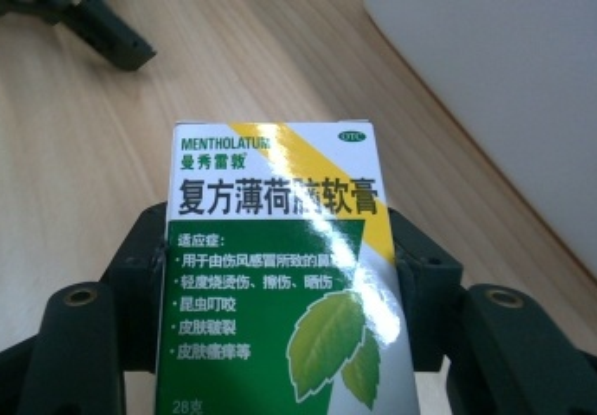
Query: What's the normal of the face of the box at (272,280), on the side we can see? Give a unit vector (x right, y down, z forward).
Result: (0.13, -0.41, -0.90)
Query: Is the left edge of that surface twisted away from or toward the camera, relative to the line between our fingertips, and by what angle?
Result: 2 degrees away from the camera
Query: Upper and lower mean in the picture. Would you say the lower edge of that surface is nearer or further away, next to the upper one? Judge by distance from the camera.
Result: nearer
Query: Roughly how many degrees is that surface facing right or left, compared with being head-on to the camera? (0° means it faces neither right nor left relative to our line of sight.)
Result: 4 degrees right
